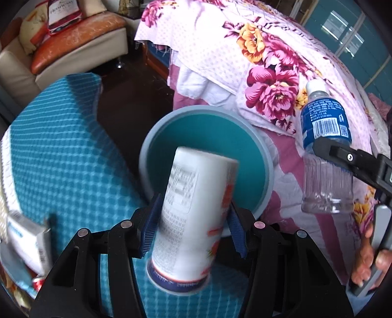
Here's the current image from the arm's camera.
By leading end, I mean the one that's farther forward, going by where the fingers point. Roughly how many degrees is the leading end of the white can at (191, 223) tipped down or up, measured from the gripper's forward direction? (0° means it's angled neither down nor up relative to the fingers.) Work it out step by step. Ends: upper (208, 152); lower (173, 293)
Axis, lower to upper (right, down, forward): (0.22, -0.96, 0.17)
Fingers: (-0.04, -0.26, 0.96)
Result: 65° up
